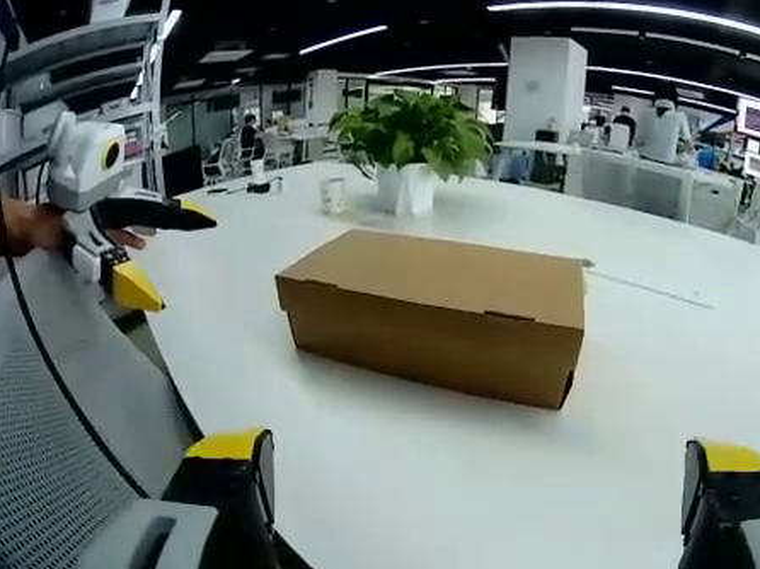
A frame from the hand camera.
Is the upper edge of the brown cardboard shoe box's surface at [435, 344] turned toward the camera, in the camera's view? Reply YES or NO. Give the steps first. Normal (right, down, forward): (-0.46, 0.44, -0.77)
Result: YES
